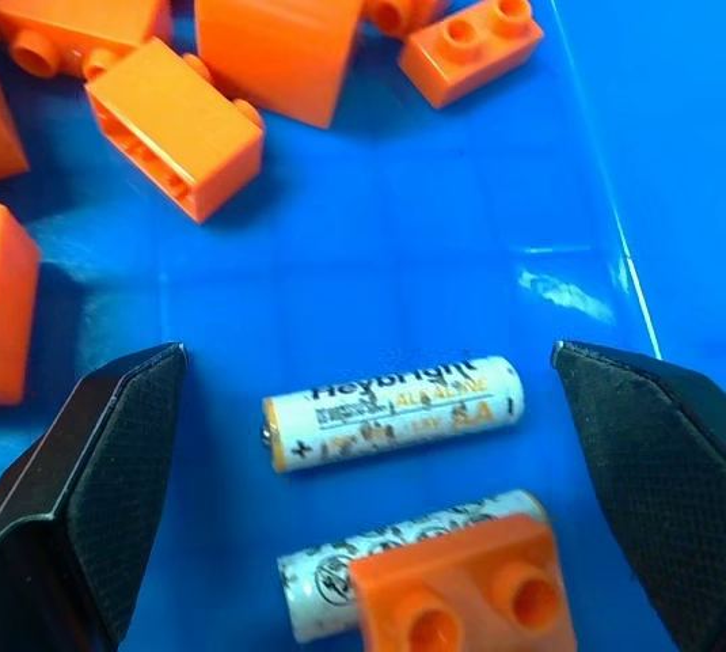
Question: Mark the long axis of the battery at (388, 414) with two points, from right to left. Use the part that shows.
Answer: (521, 385) and (263, 440)

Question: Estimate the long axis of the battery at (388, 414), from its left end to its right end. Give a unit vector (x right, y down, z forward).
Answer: x=0.93, y=-0.17, z=0.32

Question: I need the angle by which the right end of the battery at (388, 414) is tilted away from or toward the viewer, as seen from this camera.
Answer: 20 deg away.

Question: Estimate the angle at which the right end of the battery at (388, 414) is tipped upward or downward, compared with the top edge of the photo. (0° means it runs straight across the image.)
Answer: 12 deg up.

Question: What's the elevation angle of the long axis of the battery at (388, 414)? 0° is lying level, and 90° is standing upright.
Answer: 0 deg.

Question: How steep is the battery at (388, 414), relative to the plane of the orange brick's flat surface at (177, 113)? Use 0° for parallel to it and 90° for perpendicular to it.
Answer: 1 deg.

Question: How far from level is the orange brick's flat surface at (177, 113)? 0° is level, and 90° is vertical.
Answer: 3 deg.

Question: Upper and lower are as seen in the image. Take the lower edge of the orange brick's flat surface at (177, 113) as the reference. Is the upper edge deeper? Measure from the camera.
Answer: Yes.

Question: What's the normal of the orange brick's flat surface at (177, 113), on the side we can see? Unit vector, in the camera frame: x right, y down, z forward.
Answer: x=0.28, y=-0.25, z=-0.93

